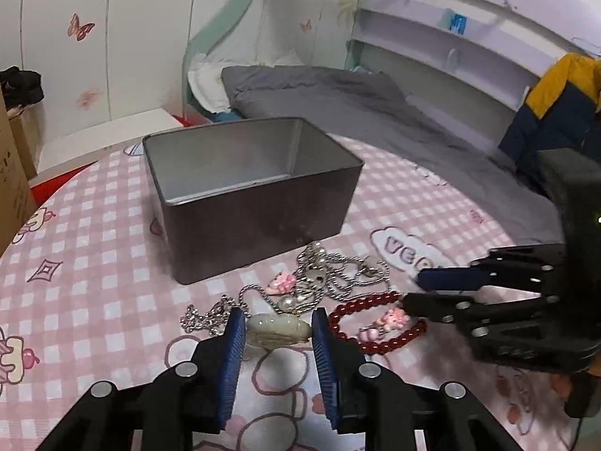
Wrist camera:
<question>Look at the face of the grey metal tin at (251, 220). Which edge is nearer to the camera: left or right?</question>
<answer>Left.</answer>
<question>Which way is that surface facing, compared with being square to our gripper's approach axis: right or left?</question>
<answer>Right.</answer>
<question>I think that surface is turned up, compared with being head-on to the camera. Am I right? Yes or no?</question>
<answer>No.</answer>
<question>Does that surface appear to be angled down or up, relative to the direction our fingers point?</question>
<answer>Down.</answer>
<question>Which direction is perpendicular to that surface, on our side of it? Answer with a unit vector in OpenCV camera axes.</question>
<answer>x=0.53, y=0.63, z=-0.57</answer>
